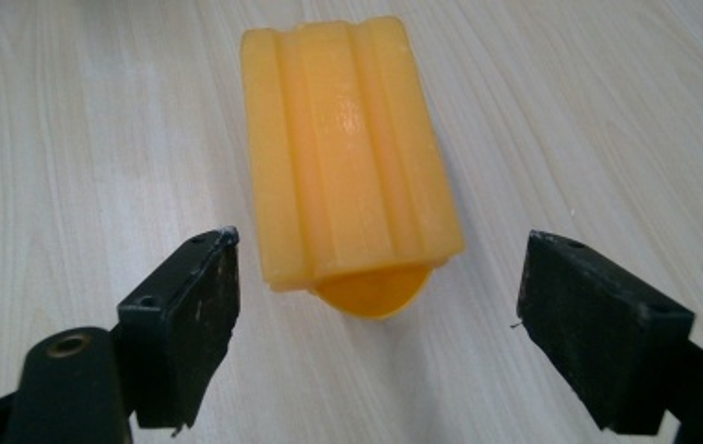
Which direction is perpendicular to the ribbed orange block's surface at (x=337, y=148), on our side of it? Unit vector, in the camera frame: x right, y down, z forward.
(0.00, -0.33, -0.94)

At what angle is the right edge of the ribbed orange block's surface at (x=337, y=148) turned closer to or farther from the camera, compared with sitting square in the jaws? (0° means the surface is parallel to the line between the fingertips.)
closer to the camera by 2 degrees

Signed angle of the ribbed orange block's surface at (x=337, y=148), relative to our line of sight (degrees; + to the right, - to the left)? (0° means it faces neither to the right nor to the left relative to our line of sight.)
-2

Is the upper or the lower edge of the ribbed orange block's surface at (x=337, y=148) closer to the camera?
the lower edge

